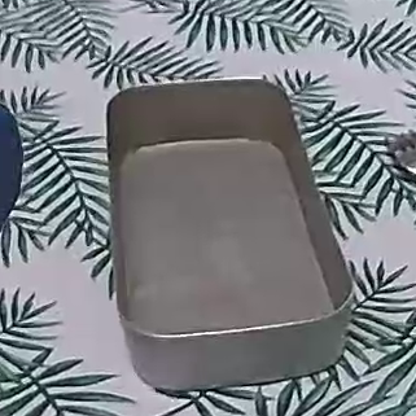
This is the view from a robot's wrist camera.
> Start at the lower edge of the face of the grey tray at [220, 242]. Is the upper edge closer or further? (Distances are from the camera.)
Further
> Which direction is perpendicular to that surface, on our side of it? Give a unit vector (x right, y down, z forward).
[-0.02, -0.69, -0.73]
